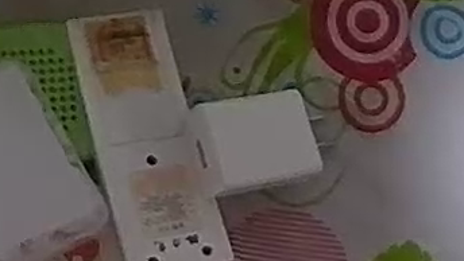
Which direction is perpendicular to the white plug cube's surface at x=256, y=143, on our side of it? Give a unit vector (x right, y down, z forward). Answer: x=0.32, y=-0.25, z=-0.91
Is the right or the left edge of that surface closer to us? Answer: the left edge
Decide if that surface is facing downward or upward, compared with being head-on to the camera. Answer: upward
